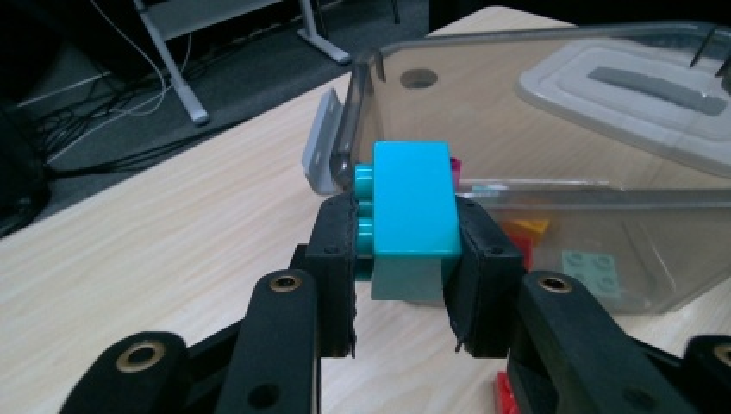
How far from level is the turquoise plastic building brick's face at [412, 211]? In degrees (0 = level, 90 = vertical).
10°.
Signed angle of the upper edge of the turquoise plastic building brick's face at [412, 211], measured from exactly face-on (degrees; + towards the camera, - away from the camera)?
-35
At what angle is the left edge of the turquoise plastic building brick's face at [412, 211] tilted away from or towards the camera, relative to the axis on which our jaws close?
Towards by 1°.
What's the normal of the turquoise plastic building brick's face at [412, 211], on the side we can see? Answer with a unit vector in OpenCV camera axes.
[0.01, -0.58, -0.82]
